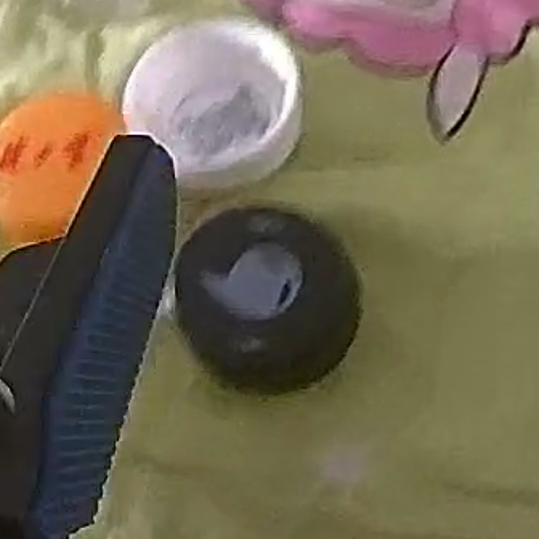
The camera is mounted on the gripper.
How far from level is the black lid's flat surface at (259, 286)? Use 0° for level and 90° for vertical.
1°
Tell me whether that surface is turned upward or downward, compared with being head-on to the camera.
up
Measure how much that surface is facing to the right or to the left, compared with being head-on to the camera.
left by 11°
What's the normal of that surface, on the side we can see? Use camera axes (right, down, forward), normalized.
(-0.17, -0.33, -0.93)
